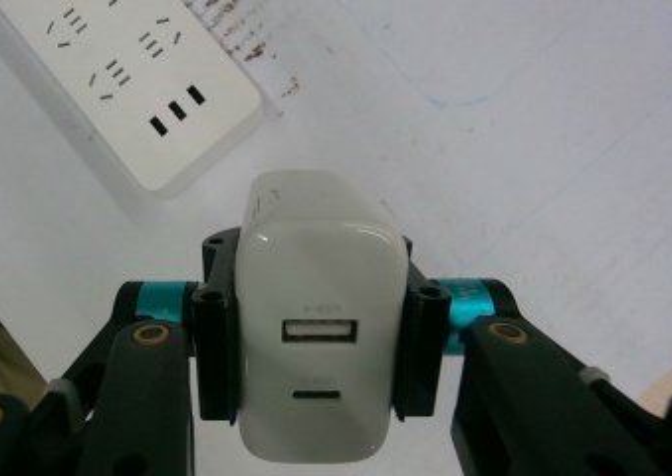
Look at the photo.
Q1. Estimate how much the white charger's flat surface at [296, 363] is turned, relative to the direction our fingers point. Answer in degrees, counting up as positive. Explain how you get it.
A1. Normal (right, down, forward): x=0.15, y=0.31, z=-0.94
Fingers: x=-0.18, y=-0.31, z=0.93
Result: 0

